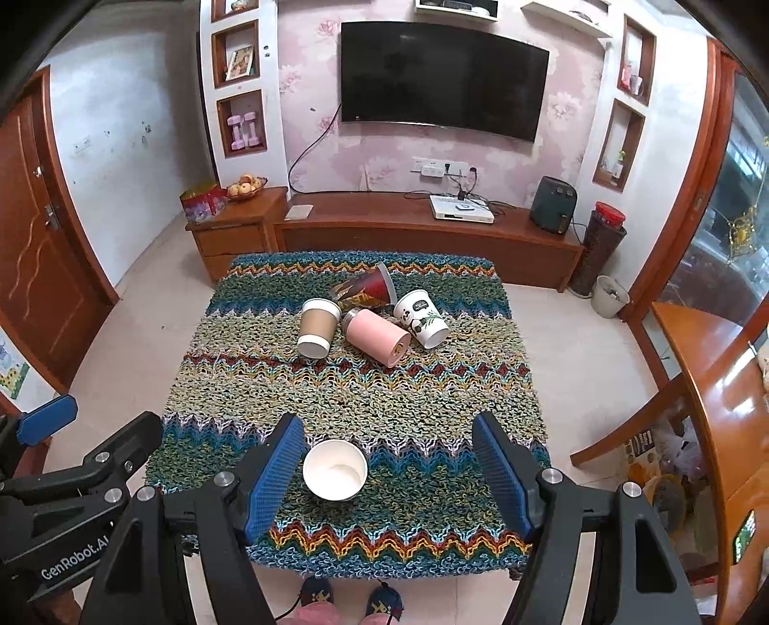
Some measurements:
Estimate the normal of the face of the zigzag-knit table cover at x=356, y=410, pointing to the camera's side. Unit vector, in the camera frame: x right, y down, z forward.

[0.01, -0.70, -0.72]

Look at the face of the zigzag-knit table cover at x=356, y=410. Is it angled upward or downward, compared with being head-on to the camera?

Up

